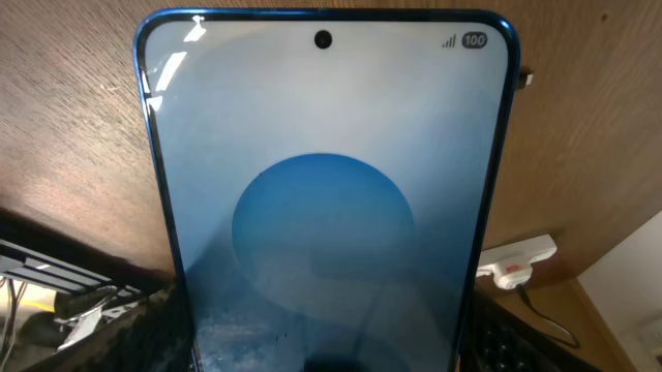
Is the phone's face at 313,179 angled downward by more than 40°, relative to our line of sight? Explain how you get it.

Normal (right, down, forward): x=-0.02, y=0.32, z=-0.95
Result: no

